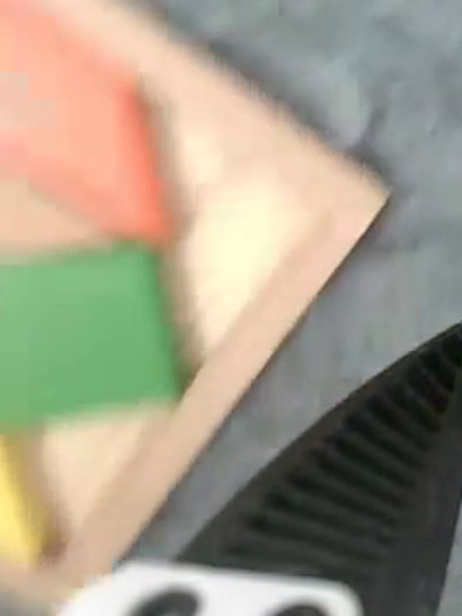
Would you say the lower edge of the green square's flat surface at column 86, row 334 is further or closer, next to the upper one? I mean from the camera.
Further.
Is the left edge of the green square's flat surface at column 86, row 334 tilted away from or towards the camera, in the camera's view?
Away from the camera.
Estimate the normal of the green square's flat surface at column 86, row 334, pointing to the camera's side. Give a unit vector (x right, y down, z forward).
x=-0.16, y=0.36, z=-0.92
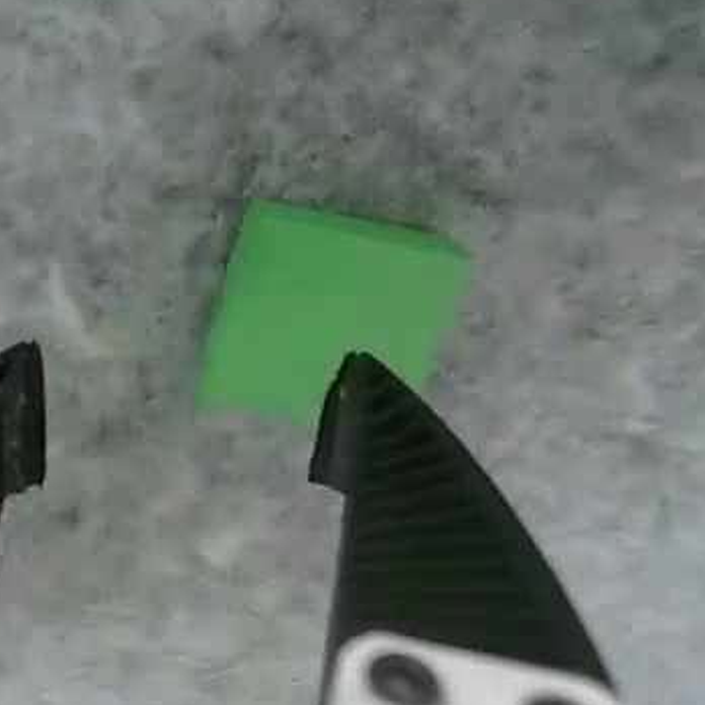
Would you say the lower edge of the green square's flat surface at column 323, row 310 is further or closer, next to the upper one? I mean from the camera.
Further.
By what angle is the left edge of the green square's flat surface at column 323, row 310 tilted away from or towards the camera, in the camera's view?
Towards the camera by 10 degrees.
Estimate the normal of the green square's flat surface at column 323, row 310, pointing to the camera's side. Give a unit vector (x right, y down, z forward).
x=0.18, y=0.53, z=-0.83
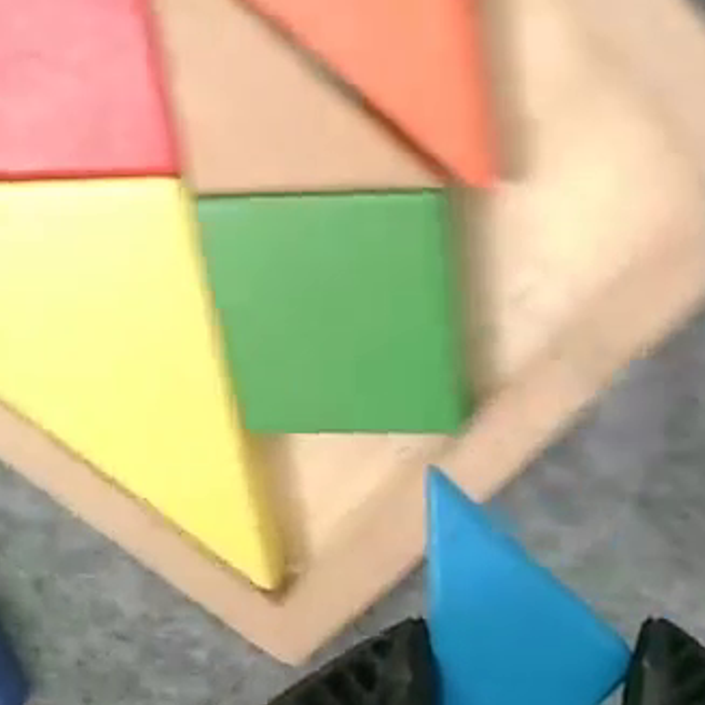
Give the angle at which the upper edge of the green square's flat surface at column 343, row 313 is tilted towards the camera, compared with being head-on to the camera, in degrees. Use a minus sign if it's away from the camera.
20
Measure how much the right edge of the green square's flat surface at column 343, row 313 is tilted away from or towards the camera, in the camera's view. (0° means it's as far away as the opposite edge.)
Towards the camera by 16 degrees.
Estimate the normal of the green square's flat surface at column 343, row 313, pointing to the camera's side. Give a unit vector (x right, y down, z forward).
x=-0.25, y=0.36, z=-0.90
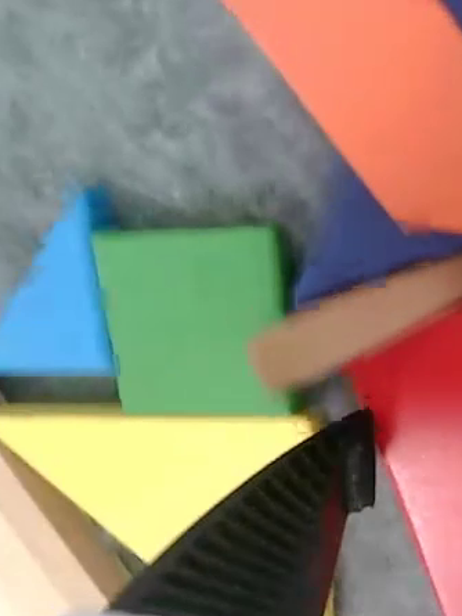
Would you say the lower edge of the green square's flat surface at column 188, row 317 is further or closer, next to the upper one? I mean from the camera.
Further.
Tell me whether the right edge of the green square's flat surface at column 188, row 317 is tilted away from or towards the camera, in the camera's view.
Towards the camera.
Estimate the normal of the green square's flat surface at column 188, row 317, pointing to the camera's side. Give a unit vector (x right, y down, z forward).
x=-0.41, y=0.20, z=-0.89
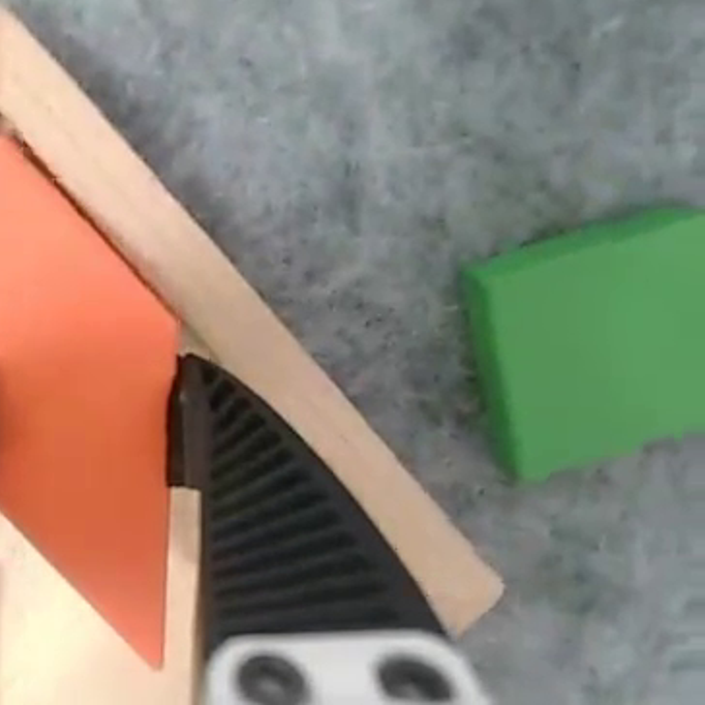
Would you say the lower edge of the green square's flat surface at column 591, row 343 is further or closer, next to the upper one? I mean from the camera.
Further.
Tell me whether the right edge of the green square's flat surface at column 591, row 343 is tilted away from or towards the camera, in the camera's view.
Away from the camera.
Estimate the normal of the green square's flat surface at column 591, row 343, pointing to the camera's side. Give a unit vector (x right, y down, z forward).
x=0.35, y=0.34, z=-0.87
